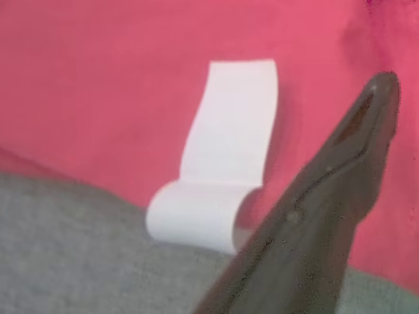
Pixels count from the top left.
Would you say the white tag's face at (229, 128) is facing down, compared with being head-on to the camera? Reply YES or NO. NO
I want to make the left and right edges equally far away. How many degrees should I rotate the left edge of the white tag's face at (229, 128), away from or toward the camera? Turn it toward the camera by 34°.
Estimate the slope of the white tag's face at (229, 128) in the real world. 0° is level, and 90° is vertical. 14°.
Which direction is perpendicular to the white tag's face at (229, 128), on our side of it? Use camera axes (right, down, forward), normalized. [-0.55, -0.27, -0.79]
